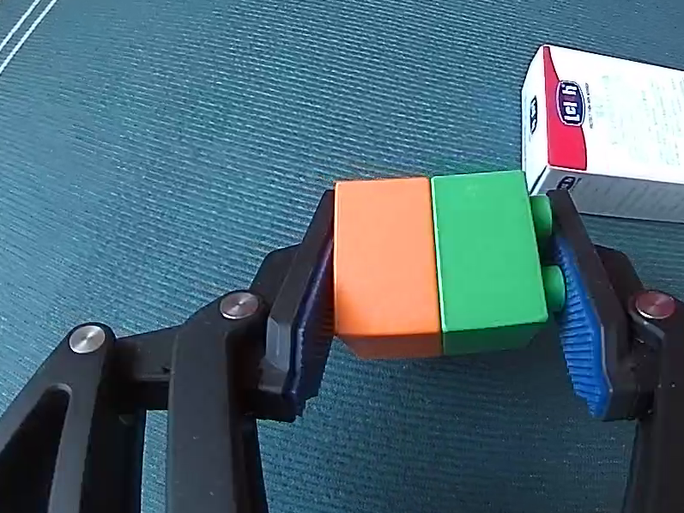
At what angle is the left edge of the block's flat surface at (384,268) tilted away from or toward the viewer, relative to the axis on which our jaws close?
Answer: Away by 3°
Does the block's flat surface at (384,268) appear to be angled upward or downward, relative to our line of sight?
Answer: Up
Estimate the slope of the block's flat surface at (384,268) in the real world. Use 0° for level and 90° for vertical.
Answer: 11°
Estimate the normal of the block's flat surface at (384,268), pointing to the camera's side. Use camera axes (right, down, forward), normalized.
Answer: x=-0.19, y=-0.31, z=-0.93
